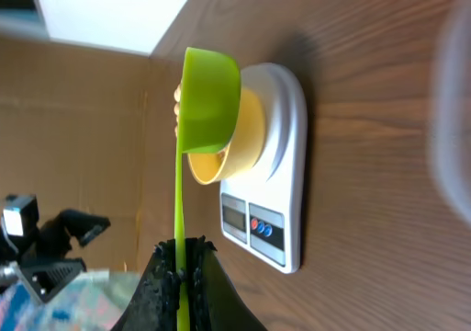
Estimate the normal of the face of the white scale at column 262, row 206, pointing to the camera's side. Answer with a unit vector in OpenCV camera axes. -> (-0.88, 0.07, -0.47)
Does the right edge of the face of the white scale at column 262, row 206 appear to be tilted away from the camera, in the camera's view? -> No
